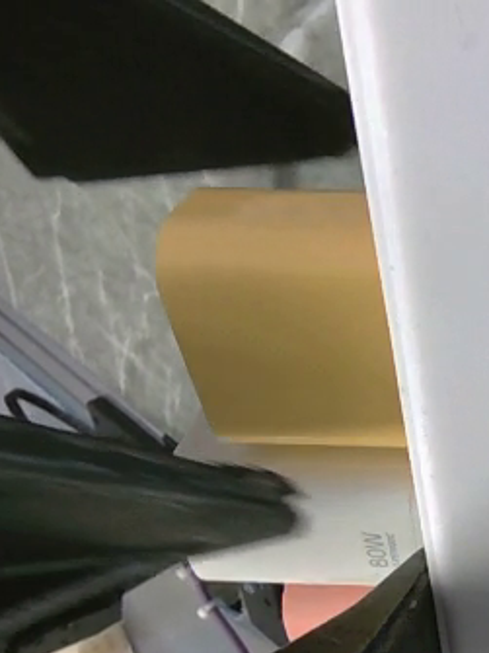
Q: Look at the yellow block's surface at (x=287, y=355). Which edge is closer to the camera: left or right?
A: right
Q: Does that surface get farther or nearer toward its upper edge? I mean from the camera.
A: nearer
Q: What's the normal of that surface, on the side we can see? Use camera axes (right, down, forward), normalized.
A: (-0.36, 0.54, -0.76)
